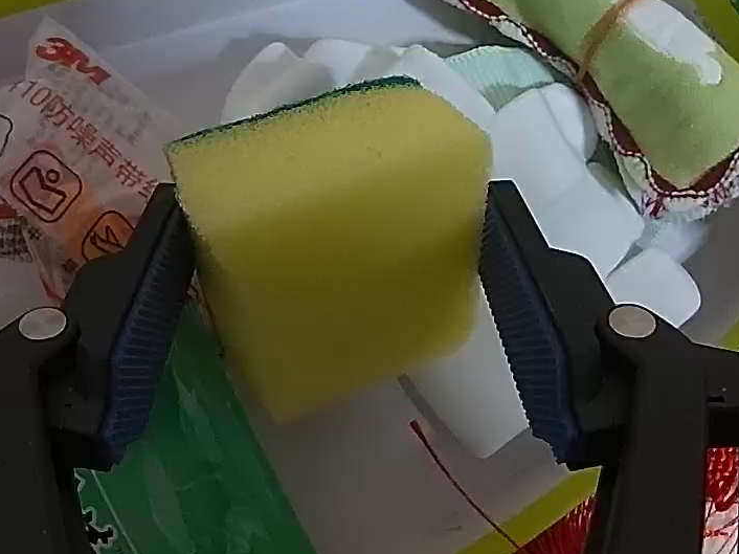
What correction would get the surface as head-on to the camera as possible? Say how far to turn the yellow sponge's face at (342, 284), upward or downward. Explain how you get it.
Normal (right, down, forward): x=0.35, y=0.63, z=-0.69
Result: Turn it 42° upward
